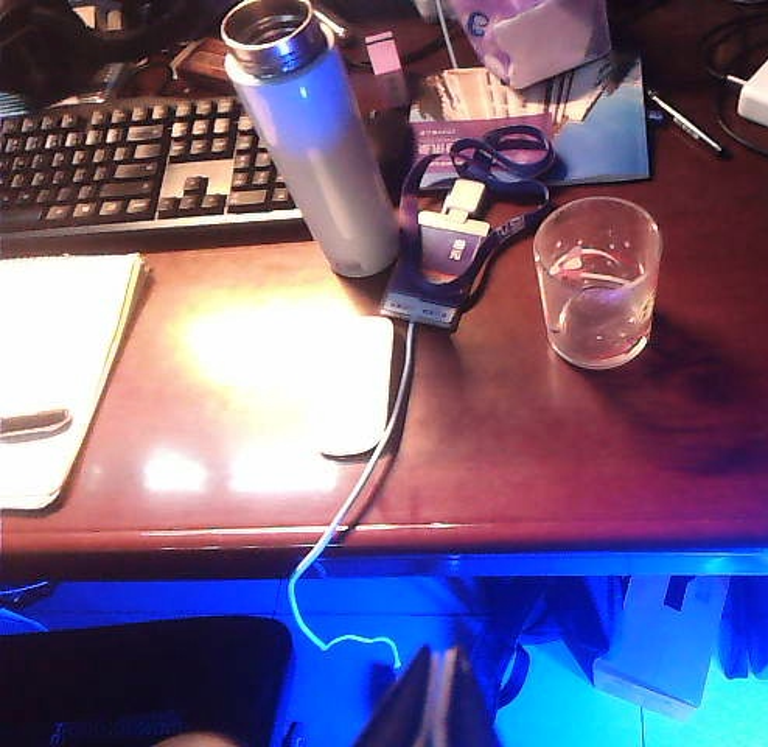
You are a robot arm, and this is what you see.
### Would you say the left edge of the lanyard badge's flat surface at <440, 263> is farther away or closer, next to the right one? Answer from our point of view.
farther away

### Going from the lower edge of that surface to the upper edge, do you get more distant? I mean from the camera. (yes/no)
yes

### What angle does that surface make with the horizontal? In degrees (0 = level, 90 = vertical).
0°

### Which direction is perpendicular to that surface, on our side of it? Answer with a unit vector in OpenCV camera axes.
x=-0.25, y=-0.50, z=-0.83

